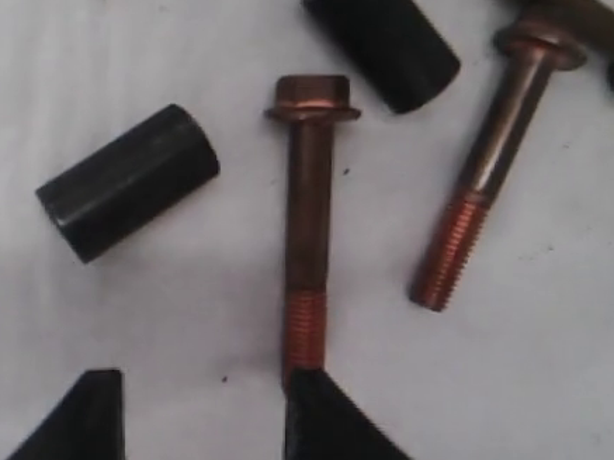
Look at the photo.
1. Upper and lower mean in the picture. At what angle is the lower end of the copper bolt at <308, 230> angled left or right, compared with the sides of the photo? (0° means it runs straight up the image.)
2° left.
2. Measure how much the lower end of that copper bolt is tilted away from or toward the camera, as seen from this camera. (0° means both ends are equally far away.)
7° away.
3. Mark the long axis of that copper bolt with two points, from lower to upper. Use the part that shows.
<303, 386> and <314, 75>
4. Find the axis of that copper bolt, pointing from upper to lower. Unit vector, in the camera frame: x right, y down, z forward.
[-0.03, 0.99, 0.12]
